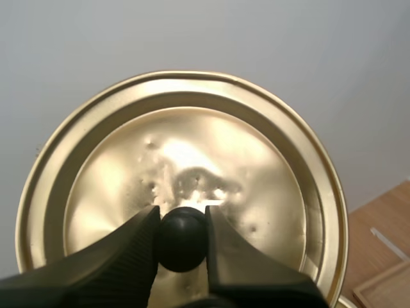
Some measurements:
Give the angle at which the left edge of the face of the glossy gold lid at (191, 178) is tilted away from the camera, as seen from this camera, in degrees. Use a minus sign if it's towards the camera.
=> 3
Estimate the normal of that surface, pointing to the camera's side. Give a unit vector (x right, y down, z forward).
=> [-0.01, -0.10, -0.99]
